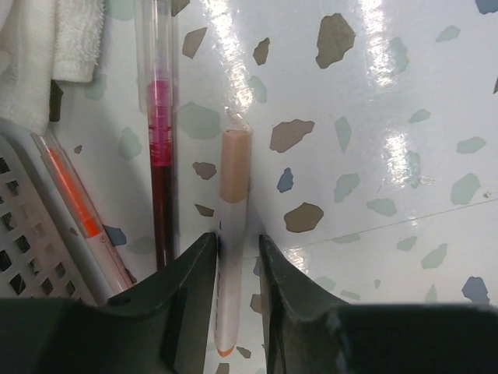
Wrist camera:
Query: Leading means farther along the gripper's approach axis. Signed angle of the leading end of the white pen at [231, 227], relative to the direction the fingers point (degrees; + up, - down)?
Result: 65
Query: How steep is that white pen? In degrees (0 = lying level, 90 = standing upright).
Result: 3 deg
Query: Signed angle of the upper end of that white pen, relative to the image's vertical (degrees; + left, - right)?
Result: -3
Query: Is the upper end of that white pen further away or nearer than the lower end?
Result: nearer
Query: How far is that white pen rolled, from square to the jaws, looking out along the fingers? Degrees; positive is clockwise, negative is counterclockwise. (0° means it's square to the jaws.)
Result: 4
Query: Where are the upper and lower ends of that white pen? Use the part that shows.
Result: [237, 109] and [225, 356]
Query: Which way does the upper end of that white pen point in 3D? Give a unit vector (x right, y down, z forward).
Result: (0.07, -0.92, -0.38)
